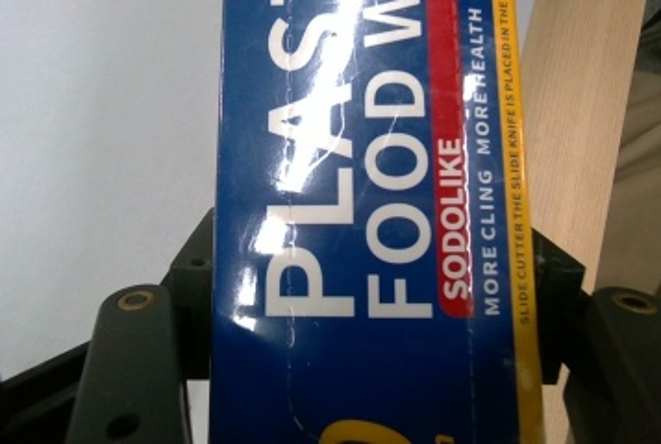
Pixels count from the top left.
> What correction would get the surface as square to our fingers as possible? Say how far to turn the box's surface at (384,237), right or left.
turn it right by 4°
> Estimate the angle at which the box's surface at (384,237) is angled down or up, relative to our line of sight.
up by 7°
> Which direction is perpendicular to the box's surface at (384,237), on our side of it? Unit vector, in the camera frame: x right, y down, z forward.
x=-0.03, y=-0.16, z=-0.99
